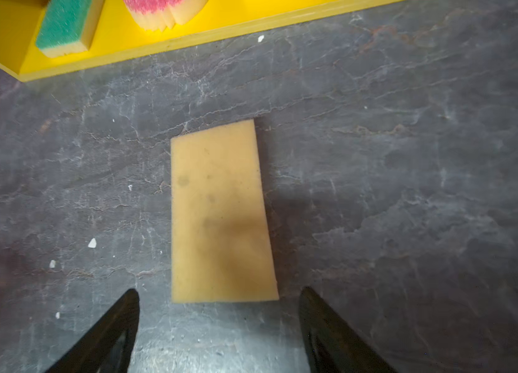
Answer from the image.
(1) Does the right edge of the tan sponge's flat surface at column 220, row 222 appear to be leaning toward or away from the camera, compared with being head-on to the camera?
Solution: Toward.
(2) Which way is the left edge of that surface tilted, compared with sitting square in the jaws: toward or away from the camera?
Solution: Away.
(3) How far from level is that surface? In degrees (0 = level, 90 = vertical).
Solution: 3°.
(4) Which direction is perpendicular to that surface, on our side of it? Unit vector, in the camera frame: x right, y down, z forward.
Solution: x=-0.13, y=-0.22, z=-0.97
